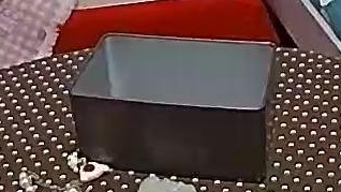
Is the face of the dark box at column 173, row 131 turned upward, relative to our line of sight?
Nope.

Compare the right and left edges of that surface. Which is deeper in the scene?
Left.

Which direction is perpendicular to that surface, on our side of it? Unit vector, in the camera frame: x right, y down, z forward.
[-0.23, 0.55, -0.81]

